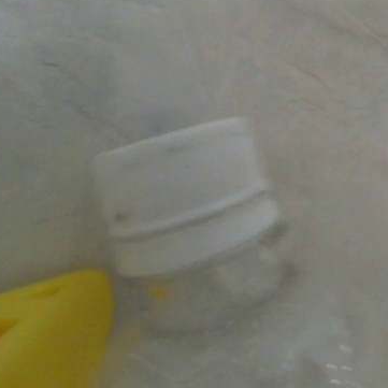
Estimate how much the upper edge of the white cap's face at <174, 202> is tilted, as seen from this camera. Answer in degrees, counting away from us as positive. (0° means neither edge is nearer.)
-12
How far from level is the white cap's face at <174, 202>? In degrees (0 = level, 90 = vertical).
10 deg
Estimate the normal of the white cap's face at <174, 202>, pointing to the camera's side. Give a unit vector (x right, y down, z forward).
(0.12, 0.18, -0.98)
